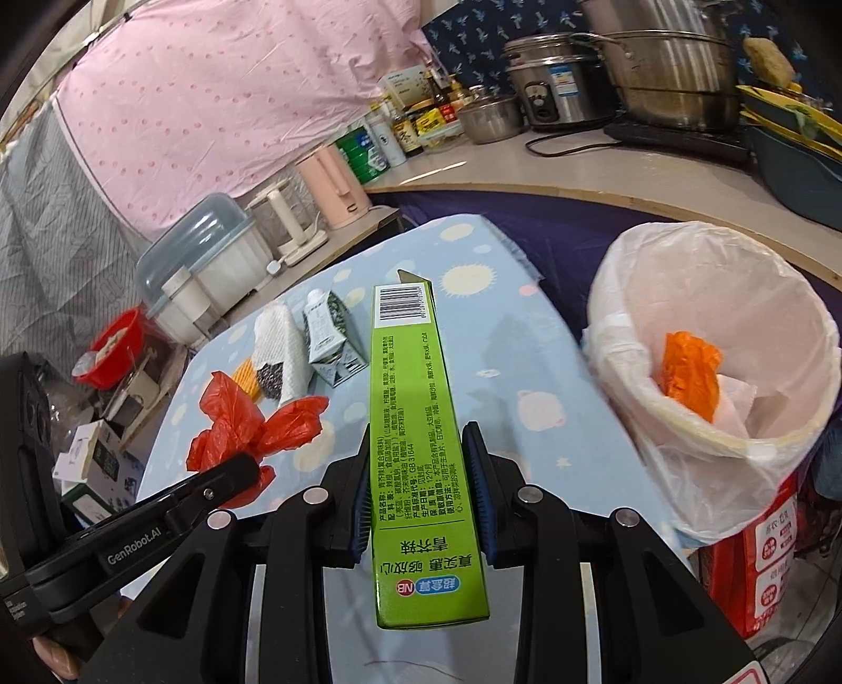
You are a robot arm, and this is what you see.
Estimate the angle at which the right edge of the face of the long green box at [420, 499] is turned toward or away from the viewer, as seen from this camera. 3° toward.
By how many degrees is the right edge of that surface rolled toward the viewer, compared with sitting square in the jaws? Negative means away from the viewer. 3
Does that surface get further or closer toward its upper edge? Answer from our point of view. Further.
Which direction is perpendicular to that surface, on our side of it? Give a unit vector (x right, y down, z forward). [-0.05, -0.70, -0.71]
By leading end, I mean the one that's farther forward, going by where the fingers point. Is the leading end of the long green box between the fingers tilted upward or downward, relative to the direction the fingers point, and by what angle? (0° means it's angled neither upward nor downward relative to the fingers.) 32° up.
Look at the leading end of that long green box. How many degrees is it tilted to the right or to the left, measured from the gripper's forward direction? 6° left.
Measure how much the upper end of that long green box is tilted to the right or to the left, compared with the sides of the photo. 5° left.
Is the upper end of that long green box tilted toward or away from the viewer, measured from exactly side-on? Away.
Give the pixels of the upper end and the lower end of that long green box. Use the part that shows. [400, 271] and [433, 627]
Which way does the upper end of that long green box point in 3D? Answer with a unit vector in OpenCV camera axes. [-0.09, -0.71, 0.70]
